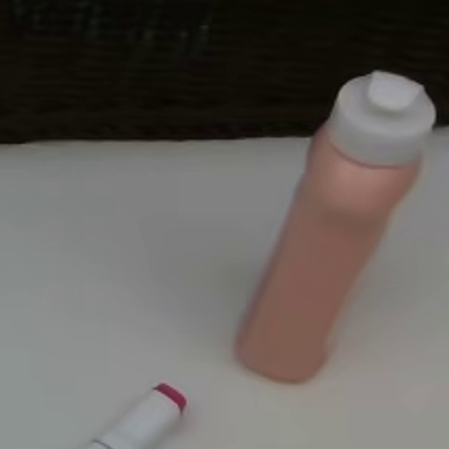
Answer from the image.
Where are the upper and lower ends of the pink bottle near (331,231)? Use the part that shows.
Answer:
(404,76) and (262,375)
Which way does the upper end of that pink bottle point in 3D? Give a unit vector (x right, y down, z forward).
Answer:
(0.28, -0.78, -0.56)
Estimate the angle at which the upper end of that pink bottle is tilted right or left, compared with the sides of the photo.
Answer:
Right by 25°
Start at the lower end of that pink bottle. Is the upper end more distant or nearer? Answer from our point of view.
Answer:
Nearer
